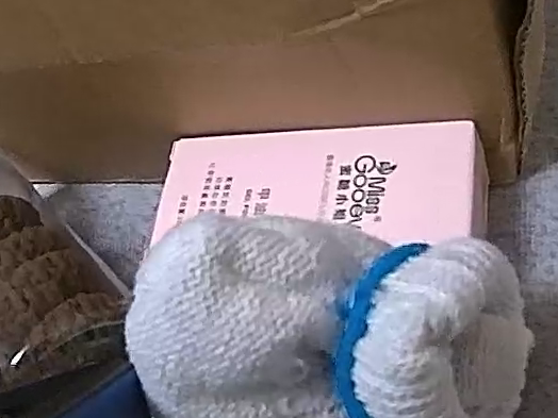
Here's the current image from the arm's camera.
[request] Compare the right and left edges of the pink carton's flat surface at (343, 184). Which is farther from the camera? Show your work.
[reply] Normal (right, down, forward): [-0.34, -0.47, -0.81]
Result: left
